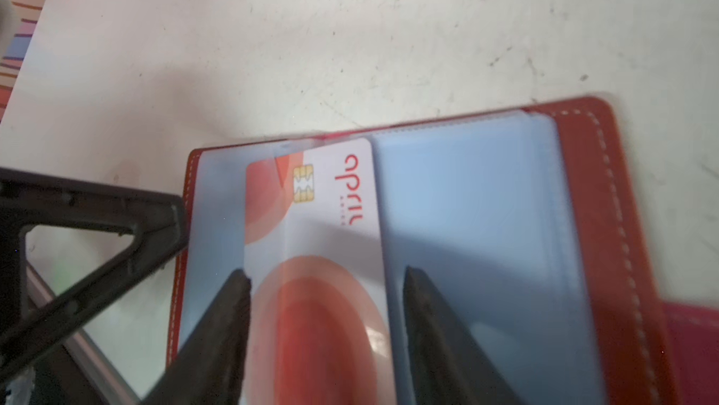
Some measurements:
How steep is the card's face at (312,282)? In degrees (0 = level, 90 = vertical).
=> 3°
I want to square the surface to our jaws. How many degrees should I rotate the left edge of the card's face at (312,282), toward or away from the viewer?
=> turn it 34° toward the viewer
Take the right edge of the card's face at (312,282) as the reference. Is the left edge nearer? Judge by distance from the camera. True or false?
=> false
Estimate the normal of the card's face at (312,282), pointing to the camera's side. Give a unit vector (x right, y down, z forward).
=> x=-0.46, y=-0.01, z=-0.89
